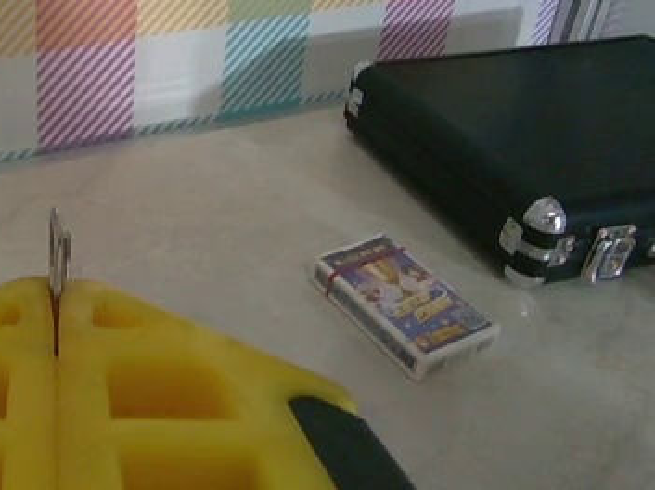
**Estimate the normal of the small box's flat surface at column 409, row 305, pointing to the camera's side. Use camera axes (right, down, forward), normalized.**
[0.19, -0.75, -0.63]

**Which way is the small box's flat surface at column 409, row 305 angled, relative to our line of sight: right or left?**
right

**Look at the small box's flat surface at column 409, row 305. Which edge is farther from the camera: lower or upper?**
upper

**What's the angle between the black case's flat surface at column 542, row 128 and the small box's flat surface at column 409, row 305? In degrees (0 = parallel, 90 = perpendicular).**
1 deg

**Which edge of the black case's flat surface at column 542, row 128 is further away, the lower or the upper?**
upper

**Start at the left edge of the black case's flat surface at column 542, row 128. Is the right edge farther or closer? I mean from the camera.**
farther

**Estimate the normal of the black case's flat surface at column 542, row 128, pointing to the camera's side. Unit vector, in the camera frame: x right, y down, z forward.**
[0.20, -0.76, -0.62]

